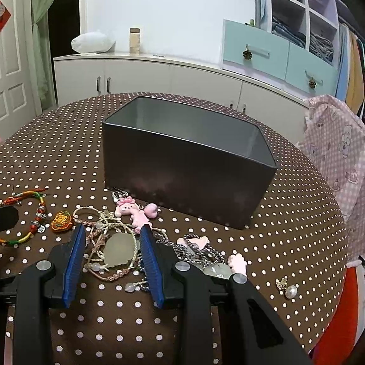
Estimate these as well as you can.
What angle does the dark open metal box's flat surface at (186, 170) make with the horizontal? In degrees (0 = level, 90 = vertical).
89°.
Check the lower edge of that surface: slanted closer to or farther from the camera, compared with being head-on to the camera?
Farther.
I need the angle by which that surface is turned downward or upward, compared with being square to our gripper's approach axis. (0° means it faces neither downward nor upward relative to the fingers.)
26° down.
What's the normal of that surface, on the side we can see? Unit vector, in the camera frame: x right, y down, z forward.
(-0.16, 0.58, -0.79)
